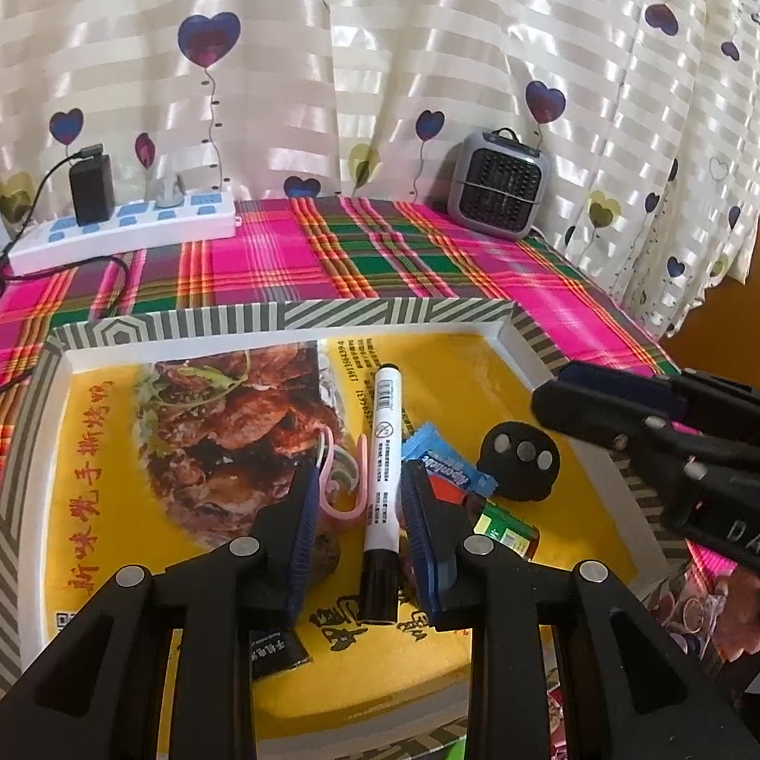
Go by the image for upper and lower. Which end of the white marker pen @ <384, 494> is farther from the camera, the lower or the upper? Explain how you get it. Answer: Ends: lower <376, 624>; upper <389, 363>
Axis, upper to lower (right, down, forward): x=-0.04, y=0.71, z=-0.70
Result: upper
